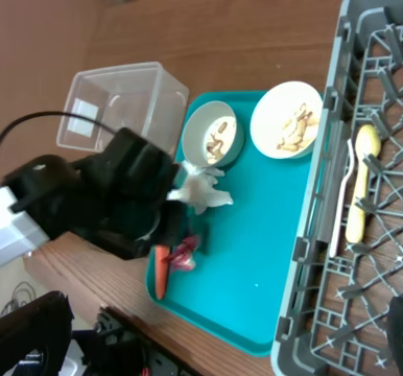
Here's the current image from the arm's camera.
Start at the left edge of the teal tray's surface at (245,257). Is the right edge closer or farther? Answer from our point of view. closer
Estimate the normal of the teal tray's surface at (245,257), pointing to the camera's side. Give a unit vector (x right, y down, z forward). (-0.63, -0.19, -0.75)
